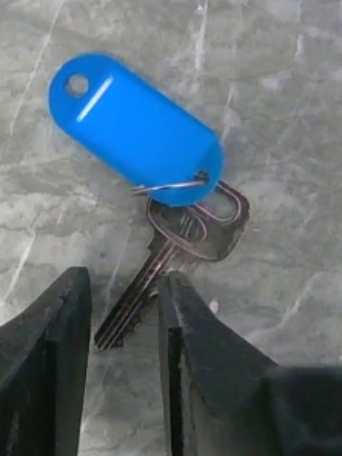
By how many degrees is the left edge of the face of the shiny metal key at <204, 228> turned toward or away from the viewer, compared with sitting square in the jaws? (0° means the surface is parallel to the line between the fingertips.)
away by 3 degrees
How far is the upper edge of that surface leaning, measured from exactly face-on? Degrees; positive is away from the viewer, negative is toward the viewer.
-2
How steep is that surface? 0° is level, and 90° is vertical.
1 degree
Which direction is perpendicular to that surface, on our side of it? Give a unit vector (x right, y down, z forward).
x=-0.01, y=0.03, z=-1.00
